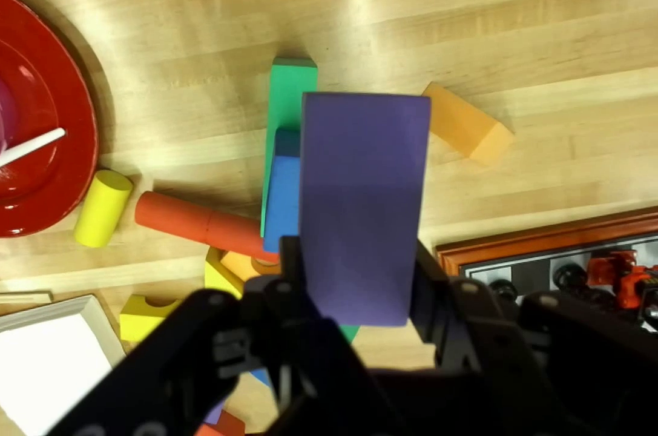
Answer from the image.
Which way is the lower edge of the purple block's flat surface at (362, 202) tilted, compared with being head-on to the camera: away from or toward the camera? Away
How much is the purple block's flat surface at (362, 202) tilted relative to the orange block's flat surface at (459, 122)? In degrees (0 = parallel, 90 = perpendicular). 38 degrees
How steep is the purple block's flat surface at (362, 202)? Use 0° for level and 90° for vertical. 10 degrees
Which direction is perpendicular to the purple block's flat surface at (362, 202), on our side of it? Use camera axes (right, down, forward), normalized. [0.04, 0.25, -0.97]
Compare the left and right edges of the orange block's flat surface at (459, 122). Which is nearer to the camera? Right
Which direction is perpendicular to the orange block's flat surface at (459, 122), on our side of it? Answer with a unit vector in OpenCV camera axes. [-0.54, -0.01, -0.84]
